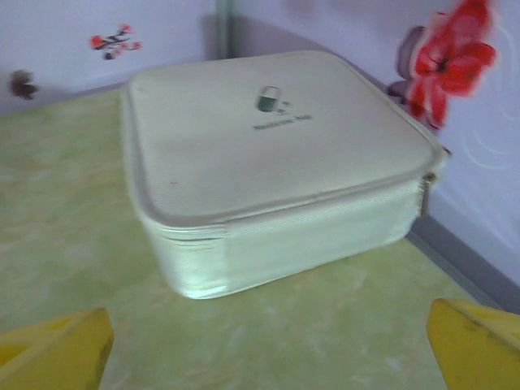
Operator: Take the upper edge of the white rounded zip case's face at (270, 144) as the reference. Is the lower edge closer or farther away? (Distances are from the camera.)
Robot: Closer
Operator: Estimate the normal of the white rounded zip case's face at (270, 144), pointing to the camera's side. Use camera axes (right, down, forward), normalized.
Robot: x=0.03, y=-0.65, z=-0.76
